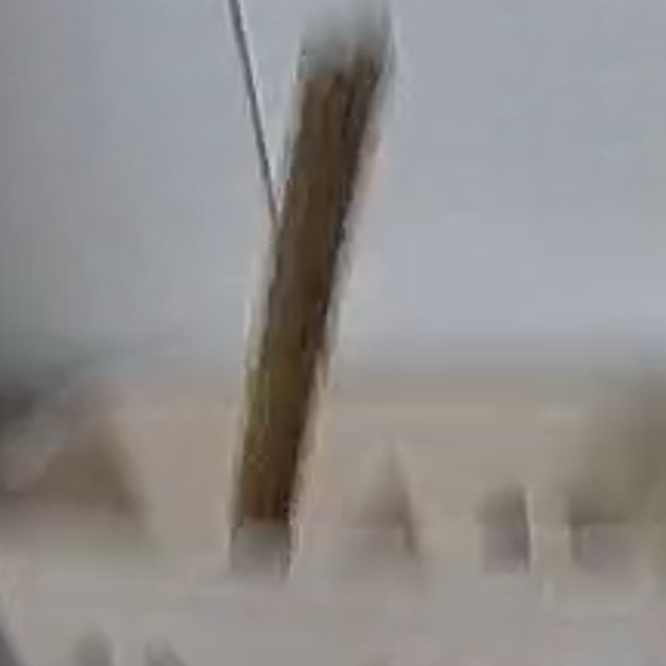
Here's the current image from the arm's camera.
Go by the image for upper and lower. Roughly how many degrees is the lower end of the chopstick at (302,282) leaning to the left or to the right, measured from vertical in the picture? left by 11°
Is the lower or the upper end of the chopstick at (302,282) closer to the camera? upper
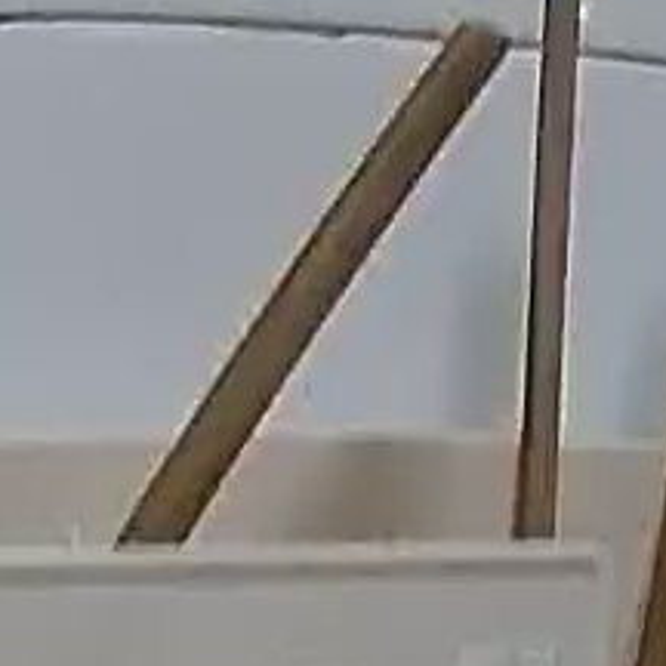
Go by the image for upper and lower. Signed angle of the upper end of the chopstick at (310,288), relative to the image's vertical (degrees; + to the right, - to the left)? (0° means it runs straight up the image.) 34
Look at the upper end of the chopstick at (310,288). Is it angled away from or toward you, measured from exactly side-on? toward
